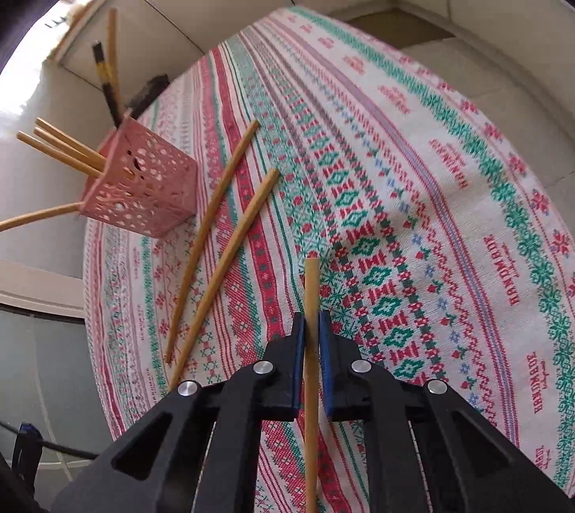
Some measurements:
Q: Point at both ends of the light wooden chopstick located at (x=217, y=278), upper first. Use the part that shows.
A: (x=276, y=169) and (x=171, y=392)
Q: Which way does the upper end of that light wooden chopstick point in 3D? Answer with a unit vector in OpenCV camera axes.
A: x=0.48, y=-0.88, z=-0.03
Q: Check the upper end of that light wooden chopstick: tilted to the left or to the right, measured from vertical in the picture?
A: to the right
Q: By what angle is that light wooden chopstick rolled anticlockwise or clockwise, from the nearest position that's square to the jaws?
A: clockwise by 29 deg
